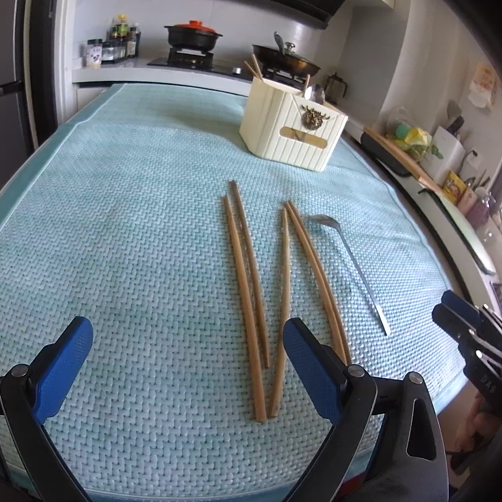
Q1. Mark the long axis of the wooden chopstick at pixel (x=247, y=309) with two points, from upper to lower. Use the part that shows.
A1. (x=225, y=195) and (x=260, y=422)

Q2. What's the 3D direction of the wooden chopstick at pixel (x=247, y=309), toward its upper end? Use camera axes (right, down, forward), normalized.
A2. [-0.18, -0.76, 0.63]

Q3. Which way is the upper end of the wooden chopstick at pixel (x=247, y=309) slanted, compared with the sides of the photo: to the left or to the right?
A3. Left

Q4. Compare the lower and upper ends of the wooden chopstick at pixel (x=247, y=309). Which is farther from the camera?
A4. Upper

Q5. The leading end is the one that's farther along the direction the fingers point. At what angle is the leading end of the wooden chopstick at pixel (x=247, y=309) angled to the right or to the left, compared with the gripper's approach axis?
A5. 0 degrees

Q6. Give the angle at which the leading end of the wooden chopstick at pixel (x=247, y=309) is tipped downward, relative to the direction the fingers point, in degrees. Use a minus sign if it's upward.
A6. -34

